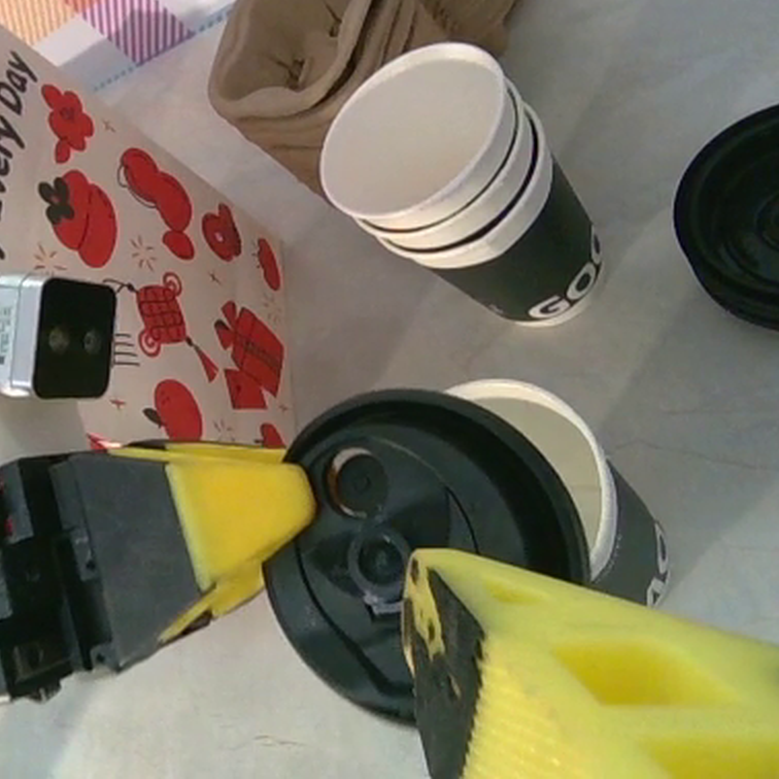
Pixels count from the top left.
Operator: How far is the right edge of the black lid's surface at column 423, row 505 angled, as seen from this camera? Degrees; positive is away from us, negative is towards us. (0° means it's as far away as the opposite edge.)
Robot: -20
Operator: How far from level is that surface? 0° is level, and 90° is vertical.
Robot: 19 deg
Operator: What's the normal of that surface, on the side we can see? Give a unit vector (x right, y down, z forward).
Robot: x=-0.38, y=-0.06, z=-0.92
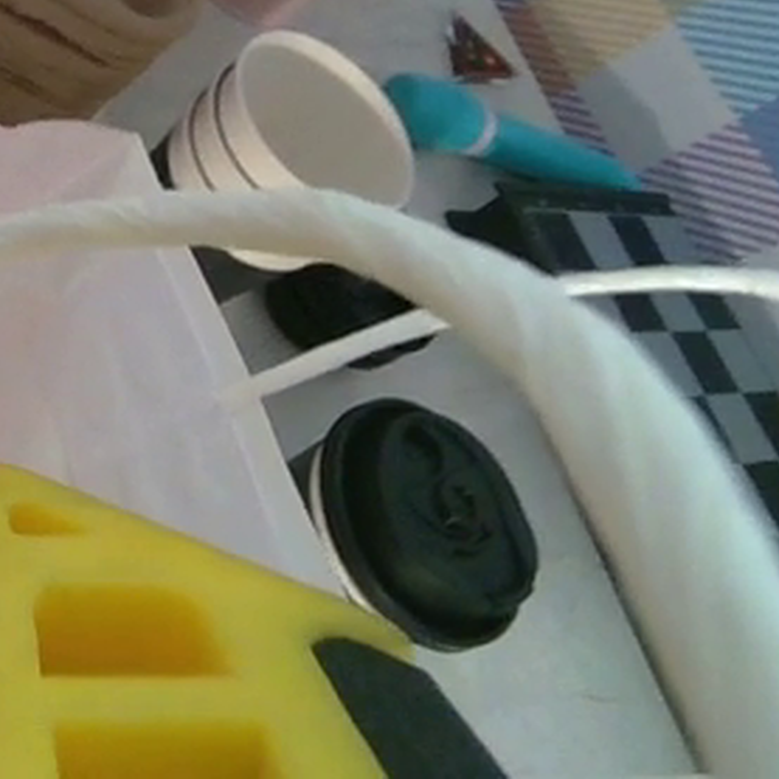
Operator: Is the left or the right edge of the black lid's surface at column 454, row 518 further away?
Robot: right
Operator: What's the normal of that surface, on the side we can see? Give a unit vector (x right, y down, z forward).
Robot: x=0.67, y=-0.38, z=-0.64
